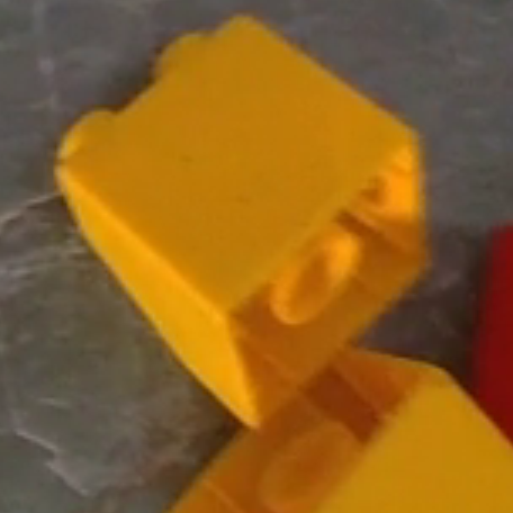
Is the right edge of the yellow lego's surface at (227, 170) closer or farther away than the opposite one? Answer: closer
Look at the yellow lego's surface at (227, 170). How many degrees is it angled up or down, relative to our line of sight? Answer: 33 deg up
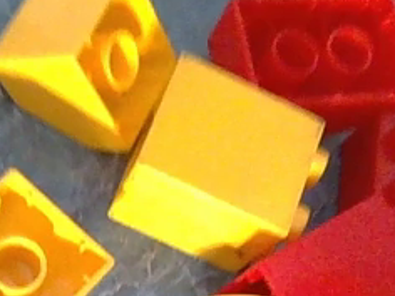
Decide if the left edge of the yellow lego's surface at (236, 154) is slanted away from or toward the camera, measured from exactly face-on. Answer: toward
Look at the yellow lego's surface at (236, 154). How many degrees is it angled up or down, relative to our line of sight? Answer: 28 deg up
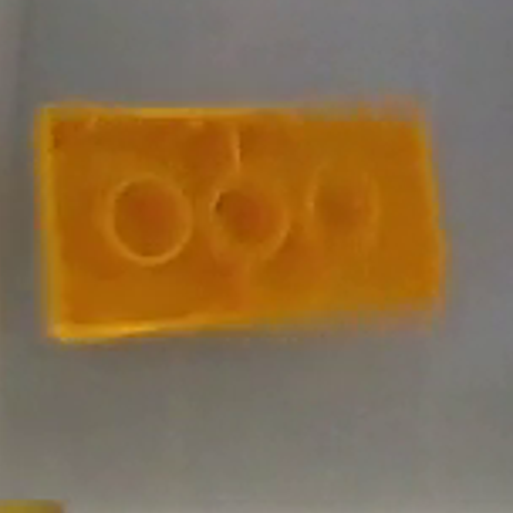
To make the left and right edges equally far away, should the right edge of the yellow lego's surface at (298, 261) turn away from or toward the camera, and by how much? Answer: turn it 2 deg toward the camera
